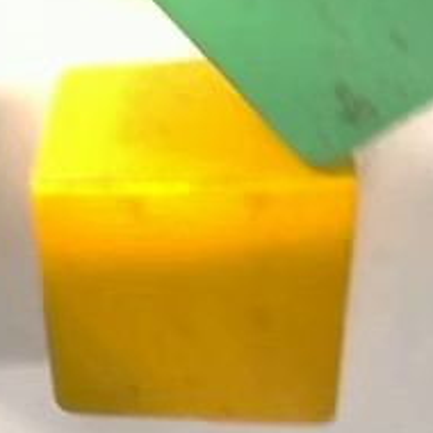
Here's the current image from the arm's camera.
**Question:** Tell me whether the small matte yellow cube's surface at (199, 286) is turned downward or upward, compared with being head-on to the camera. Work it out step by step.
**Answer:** Normal (right, down, forward): (0.04, 0.52, -0.86)
Result: down

